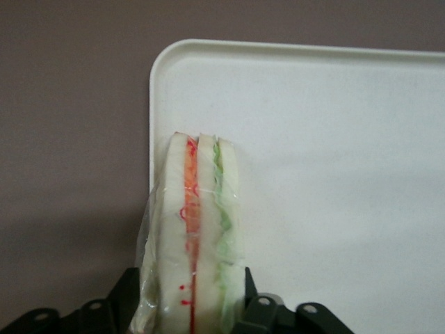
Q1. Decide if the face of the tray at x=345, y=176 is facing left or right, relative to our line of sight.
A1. right

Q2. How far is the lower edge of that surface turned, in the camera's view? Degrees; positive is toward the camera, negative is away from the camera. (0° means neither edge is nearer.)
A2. 3

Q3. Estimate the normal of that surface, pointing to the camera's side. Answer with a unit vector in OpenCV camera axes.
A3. (0.12, -0.08, -0.99)

